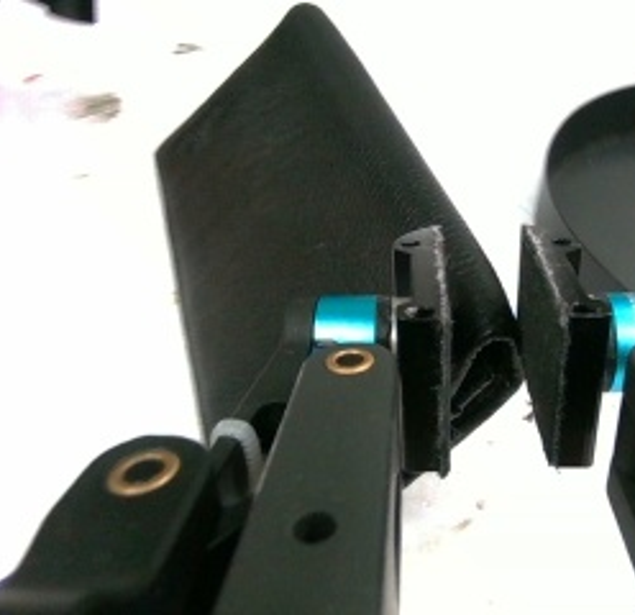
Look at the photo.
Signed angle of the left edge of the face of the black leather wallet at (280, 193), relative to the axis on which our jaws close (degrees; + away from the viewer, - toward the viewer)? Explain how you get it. Normal (right, down, forward): [-0.70, -0.32, -0.64]
Line between the fingertips: [0.98, 0.01, -0.20]
Result: 34
